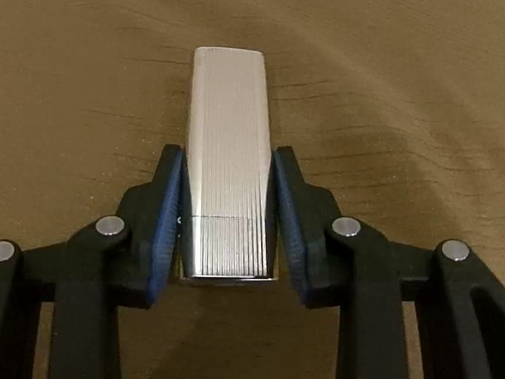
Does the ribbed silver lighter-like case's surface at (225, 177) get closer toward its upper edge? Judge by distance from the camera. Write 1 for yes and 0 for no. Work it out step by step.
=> Normal (right, down, forward): (0.16, -0.30, -0.94)
Result: 0
